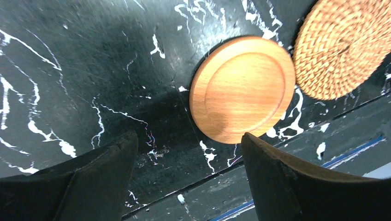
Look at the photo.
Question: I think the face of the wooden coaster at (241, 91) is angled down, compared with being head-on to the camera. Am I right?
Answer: yes

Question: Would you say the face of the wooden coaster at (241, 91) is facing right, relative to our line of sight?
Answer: yes

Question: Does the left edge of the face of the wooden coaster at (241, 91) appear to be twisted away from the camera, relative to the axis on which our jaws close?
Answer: no

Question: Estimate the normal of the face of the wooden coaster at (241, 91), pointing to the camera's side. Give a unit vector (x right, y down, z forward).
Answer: x=0.23, y=0.44, z=-0.87

